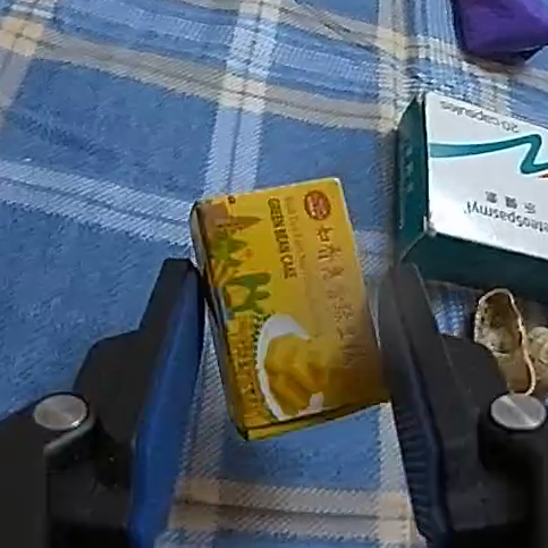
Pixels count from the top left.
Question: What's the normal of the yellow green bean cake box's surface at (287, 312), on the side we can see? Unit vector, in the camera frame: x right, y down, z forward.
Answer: x=0.15, y=-0.17, z=-0.97

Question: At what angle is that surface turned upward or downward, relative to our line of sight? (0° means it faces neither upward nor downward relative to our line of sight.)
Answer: 7° upward

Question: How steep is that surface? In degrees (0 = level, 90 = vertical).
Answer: 19°

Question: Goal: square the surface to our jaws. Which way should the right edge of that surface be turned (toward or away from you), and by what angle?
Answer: Turn it 10° toward me

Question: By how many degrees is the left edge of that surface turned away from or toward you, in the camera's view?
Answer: 10° toward me

